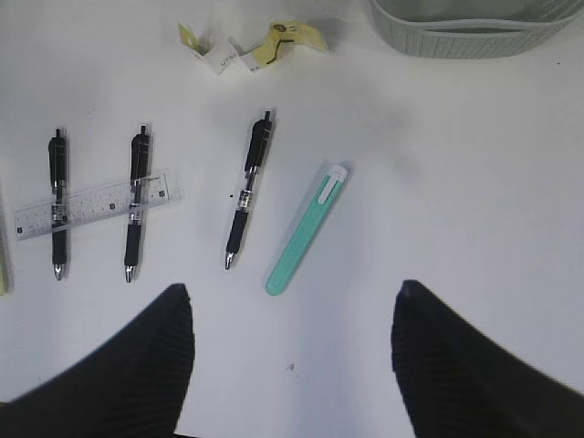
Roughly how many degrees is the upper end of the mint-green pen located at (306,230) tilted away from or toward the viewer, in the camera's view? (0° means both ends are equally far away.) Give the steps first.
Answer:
Ends: upper (342,166); lower (270,295)
Axis, lower to upper (right, down, forward): [0.48, -0.87, -0.12]
Result: toward by 7 deg
